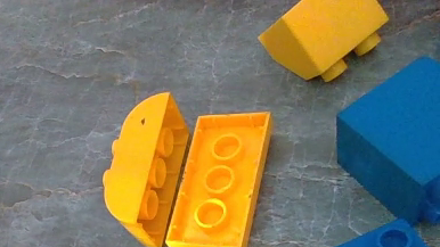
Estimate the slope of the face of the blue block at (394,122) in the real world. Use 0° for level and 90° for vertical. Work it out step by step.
Normal (right, down, forward): (-0.24, -0.58, -0.78)
Up: (-0.24, -0.59, -0.77)
Result: 1°
